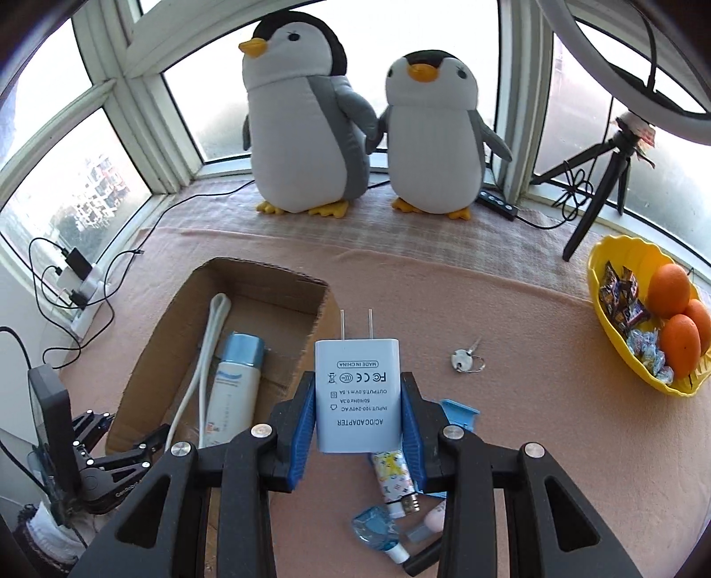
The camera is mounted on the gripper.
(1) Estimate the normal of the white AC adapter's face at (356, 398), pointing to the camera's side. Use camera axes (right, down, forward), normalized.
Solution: [0.02, -0.38, -0.93]
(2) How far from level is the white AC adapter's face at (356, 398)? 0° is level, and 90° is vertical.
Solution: 17°
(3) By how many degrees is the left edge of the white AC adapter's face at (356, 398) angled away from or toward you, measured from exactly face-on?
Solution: 1° toward
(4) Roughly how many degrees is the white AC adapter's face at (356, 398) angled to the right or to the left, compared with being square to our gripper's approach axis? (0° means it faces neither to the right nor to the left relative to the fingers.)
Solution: 1° right
